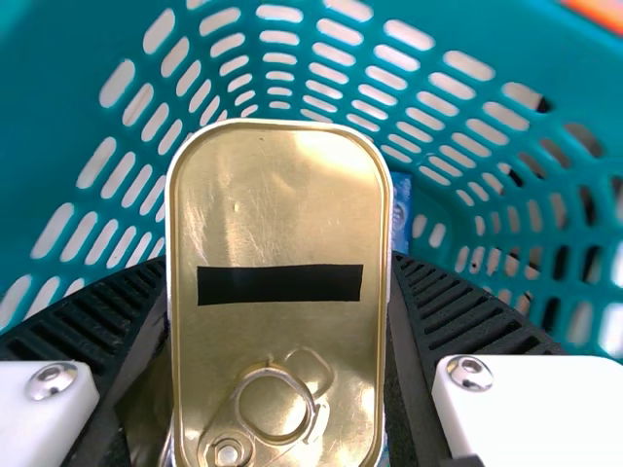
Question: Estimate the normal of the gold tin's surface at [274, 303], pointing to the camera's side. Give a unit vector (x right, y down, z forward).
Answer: (0.13, 0.01, -0.99)

